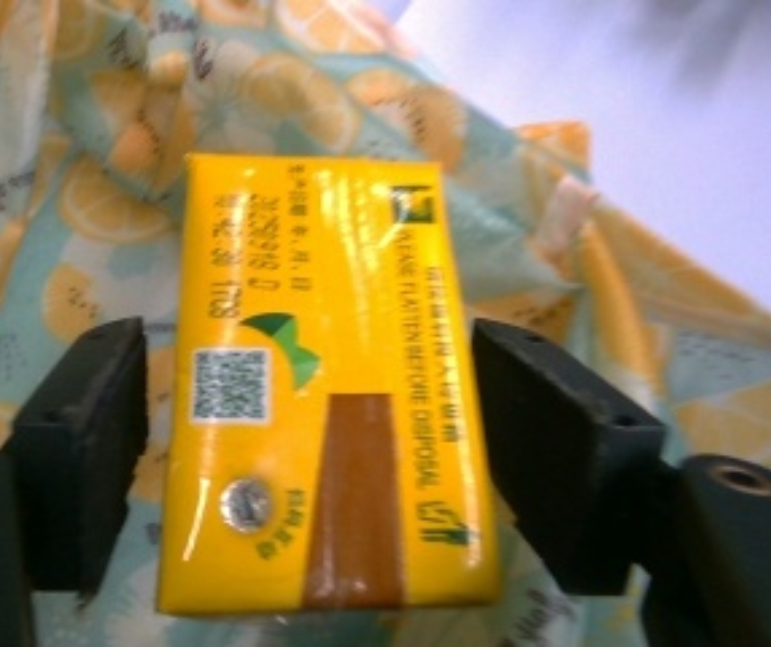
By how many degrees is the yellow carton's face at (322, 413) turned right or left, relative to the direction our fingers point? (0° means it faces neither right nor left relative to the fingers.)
4° right.

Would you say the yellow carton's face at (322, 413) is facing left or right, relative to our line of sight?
Right.

